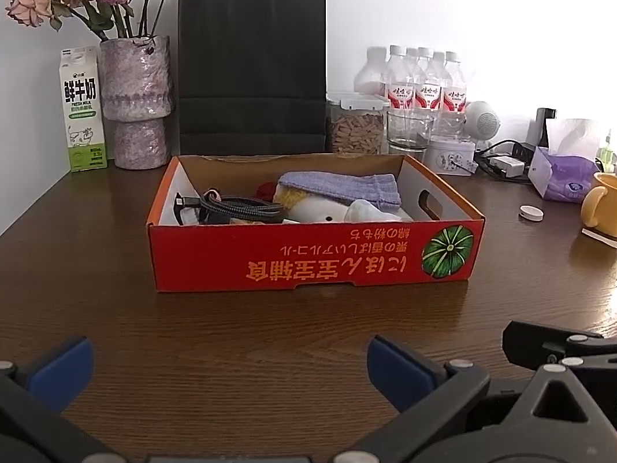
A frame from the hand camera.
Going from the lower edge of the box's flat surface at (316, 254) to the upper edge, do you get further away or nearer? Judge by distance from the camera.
Nearer.
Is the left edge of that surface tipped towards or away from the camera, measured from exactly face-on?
Towards the camera.
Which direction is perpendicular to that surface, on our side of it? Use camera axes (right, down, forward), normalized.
(0.16, 0.49, -0.86)
